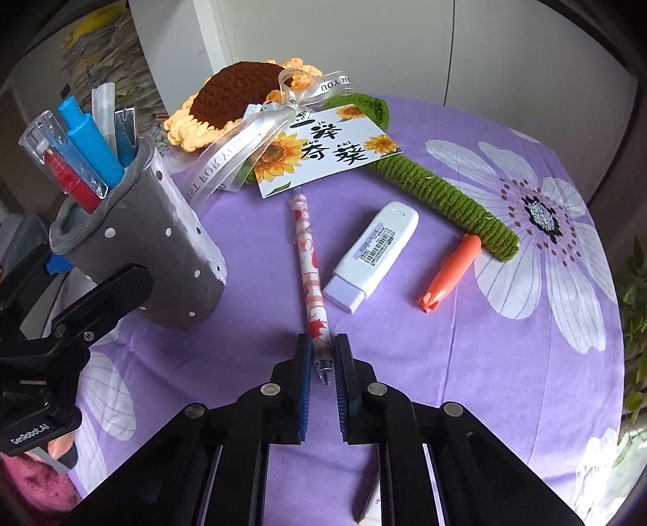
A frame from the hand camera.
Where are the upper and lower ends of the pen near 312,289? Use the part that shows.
298,192 and 328,384
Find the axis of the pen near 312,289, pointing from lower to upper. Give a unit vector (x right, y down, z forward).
(-0.16, -0.83, 0.53)
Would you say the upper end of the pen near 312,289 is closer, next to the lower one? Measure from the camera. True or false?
False.
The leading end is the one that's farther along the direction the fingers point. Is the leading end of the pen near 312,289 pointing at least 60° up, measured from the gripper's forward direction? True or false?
False.
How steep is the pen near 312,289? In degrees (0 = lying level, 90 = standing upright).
1°.
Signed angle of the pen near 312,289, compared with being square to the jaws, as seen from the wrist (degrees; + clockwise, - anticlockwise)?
-12
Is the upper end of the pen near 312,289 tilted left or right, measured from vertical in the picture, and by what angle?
Left by 9°.
